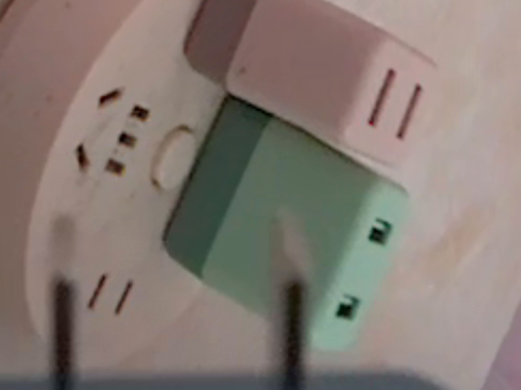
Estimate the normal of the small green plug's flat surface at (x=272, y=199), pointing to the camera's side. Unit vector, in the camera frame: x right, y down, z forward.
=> [-0.41, -0.08, -0.91]
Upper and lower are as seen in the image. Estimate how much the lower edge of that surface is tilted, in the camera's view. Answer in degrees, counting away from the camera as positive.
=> -5
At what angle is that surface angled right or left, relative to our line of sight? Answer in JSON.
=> {"direction": "left", "degrees": 24}
